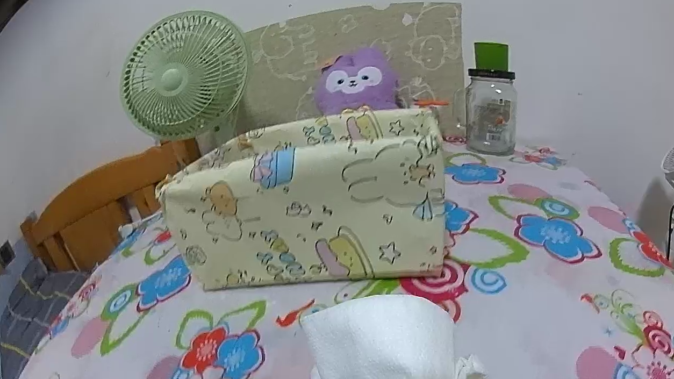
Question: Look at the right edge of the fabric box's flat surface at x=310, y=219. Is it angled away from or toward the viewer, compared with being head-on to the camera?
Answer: toward

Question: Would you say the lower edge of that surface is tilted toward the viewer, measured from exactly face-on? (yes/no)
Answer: no

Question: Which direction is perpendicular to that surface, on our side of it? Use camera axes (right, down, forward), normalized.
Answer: x=-0.17, y=0.39, z=-0.91

